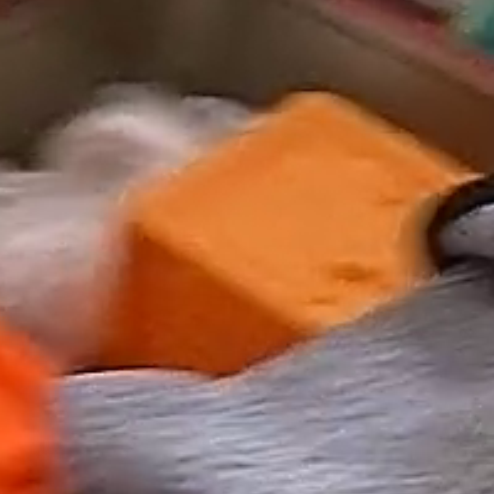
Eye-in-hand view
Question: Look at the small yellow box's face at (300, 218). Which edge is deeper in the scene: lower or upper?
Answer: the upper edge

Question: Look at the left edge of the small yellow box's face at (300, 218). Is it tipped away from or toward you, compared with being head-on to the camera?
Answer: toward

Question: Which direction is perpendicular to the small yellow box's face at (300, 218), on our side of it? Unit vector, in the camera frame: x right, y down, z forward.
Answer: x=0.16, y=-0.75, z=-0.65

